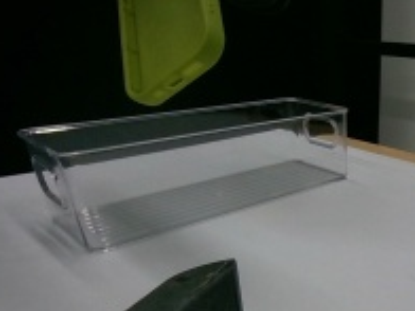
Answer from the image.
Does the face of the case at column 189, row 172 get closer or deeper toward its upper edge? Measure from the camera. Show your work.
Normal (right, down, forward): (0.48, 0.25, -0.84)
Result: Closer
